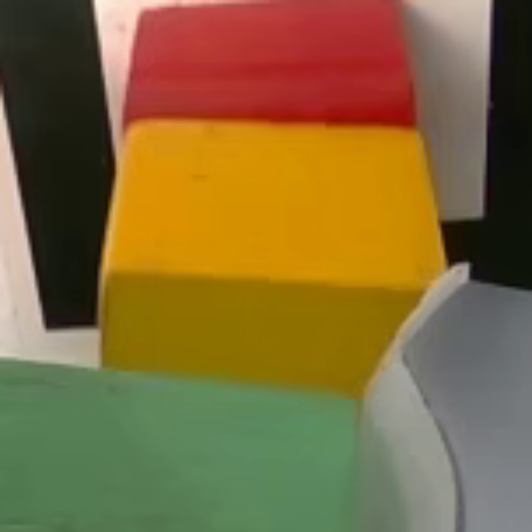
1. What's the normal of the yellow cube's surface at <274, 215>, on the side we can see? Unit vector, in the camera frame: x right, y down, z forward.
x=0.06, y=-0.83, z=-0.55
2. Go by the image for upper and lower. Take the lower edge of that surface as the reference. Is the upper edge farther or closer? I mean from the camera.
farther
